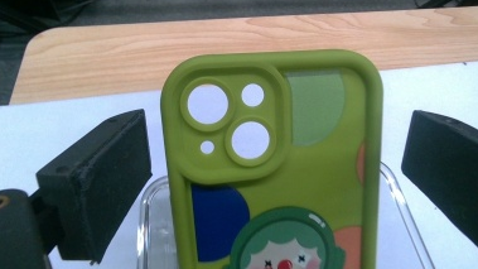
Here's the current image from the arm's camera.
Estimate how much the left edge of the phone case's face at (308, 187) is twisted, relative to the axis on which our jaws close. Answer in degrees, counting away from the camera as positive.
-5
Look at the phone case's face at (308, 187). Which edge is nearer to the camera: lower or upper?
The upper edge.
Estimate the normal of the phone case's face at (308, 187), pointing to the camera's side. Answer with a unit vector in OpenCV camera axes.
(0.05, 0.21, -0.98)
